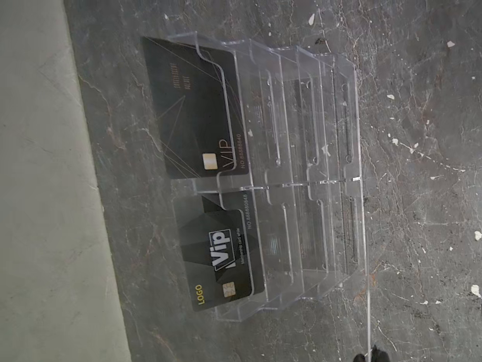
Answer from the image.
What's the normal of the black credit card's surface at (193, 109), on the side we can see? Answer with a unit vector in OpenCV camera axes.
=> [0.14, 0.01, -0.99]
